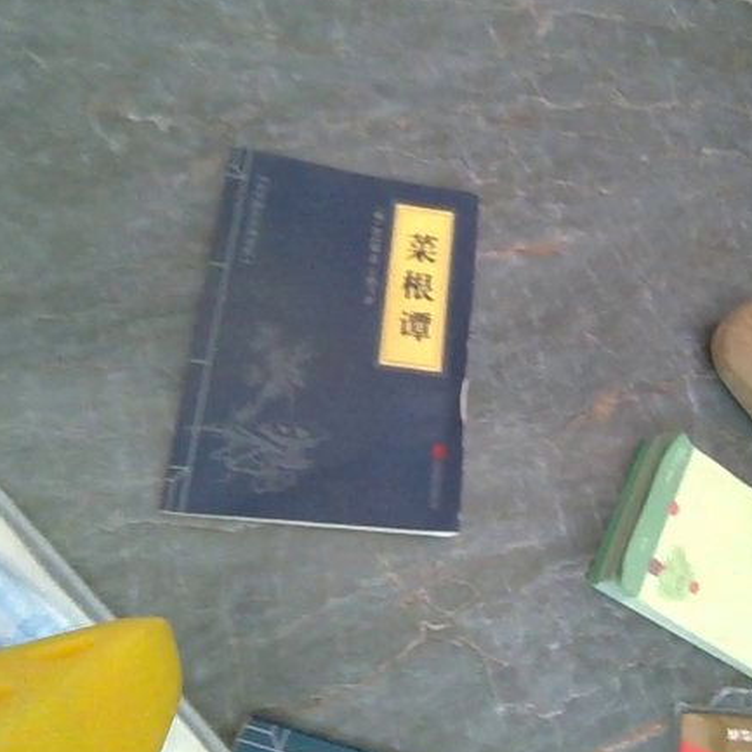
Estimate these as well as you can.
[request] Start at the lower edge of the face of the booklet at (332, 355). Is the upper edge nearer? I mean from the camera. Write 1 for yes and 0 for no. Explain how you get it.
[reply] Normal (right, down, forward): (0.09, -0.29, -0.95)
Result: 0
